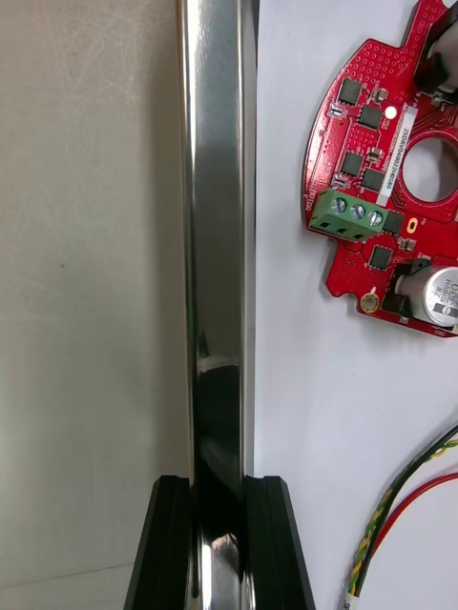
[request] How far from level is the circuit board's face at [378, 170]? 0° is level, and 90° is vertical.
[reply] 4 degrees.
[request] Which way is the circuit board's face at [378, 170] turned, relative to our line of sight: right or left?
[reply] Right.
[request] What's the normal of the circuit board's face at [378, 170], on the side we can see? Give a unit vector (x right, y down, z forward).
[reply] x=0.14, y=0.18, z=-0.97
